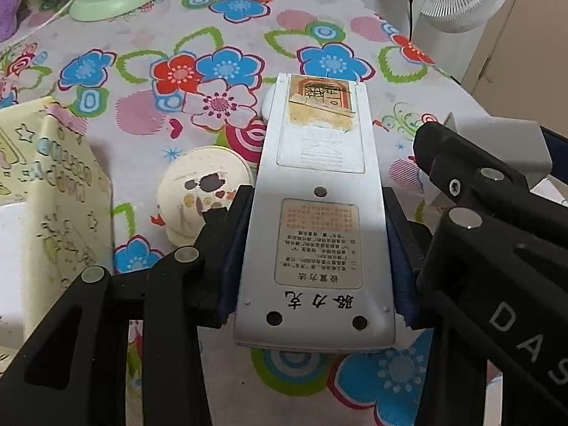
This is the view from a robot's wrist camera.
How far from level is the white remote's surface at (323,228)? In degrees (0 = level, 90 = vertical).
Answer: 5 degrees
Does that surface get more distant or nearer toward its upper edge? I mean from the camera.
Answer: more distant
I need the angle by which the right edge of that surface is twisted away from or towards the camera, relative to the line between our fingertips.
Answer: away by 7 degrees
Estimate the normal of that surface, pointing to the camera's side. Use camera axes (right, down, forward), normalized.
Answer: x=0.07, y=-0.51, z=-0.86
